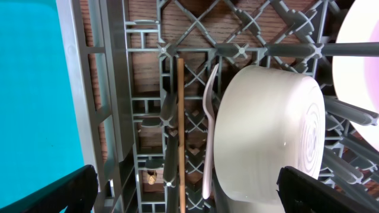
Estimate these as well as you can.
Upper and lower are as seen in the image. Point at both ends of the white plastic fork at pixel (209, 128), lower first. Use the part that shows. (208, 198) and (209, 64)
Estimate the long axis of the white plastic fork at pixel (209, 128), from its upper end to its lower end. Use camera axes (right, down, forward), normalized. [0.01, 0.97, 0.23]
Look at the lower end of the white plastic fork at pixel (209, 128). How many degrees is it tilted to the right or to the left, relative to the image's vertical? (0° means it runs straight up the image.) 1° to the left.
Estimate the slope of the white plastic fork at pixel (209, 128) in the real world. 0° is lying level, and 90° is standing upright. 4°.
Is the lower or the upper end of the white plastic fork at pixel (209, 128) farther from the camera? The lower end.
